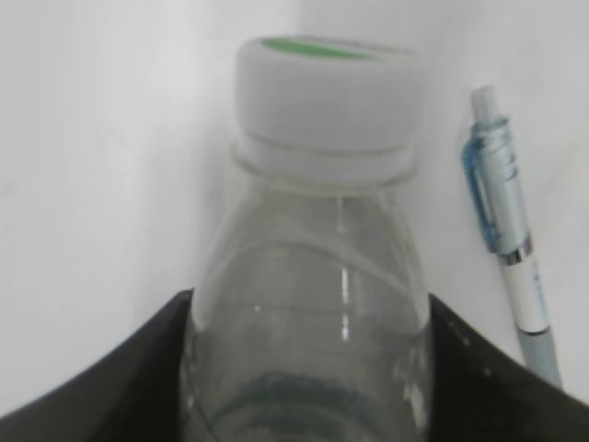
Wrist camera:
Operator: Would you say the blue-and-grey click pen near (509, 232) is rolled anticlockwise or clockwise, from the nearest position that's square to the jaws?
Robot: anticlockwise
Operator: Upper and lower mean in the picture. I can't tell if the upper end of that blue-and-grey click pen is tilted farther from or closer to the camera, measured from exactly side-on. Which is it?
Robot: closer
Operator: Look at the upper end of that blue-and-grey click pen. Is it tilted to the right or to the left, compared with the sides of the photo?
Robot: left
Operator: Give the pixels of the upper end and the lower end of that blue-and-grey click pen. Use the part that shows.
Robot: (474, 90) and (547, 387)
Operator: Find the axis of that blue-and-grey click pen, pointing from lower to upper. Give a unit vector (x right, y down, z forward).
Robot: [-0.37, -0.86, -0.36]
